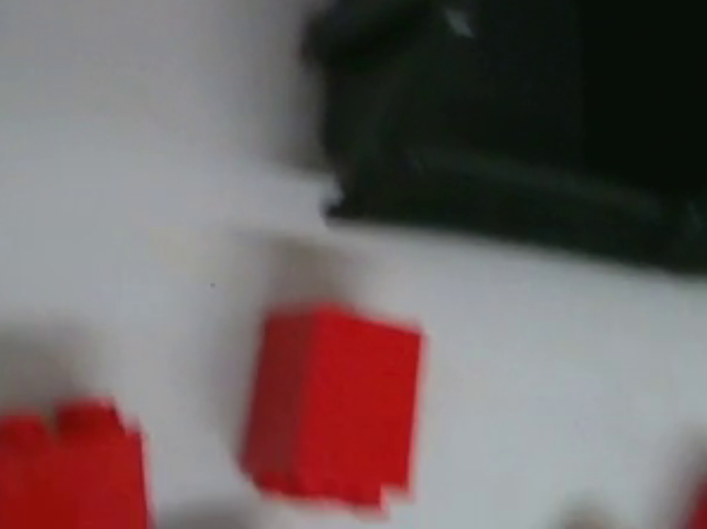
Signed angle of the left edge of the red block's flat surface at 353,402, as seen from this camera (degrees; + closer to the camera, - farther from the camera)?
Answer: 30
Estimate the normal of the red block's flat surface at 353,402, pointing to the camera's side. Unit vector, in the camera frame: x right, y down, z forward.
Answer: [0.50, -0.09, -0.86]
